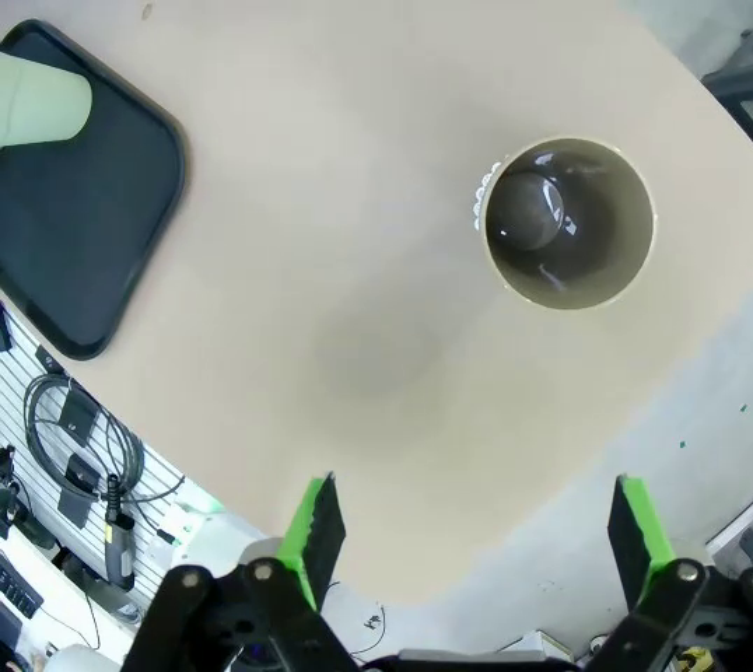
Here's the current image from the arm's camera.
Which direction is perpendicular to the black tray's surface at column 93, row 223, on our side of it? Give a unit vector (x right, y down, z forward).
(-0.15, 0.29, -0.94)
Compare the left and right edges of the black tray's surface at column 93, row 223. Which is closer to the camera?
right
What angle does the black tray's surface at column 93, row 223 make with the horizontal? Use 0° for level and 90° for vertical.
0 degrees
